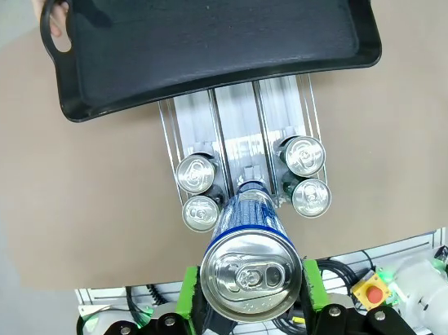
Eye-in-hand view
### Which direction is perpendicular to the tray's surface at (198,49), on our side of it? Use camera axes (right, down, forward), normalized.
x=-0.03, y=0.19, z=-0.98

